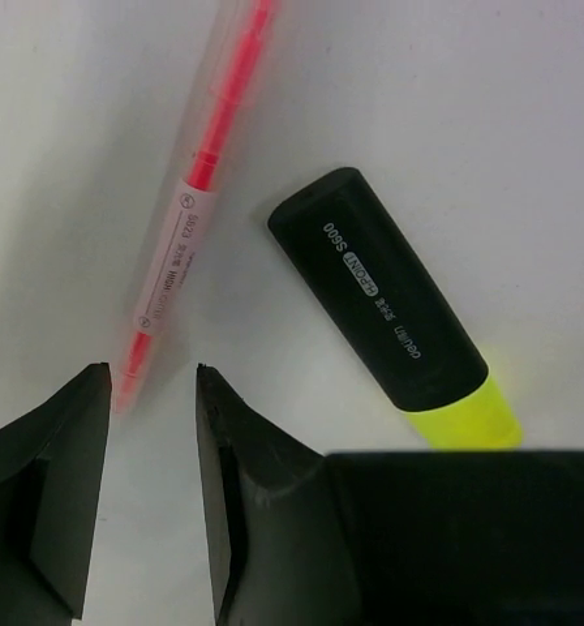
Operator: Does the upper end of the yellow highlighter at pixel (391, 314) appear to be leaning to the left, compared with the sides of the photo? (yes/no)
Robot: Yes
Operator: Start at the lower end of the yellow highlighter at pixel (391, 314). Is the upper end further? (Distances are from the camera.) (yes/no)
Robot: No
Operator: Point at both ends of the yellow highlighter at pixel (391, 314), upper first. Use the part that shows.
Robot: (303, 188) and (491, 457)
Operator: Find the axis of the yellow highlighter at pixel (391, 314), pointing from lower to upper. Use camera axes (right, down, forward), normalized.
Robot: [-0.54, -0.68, -0.50]
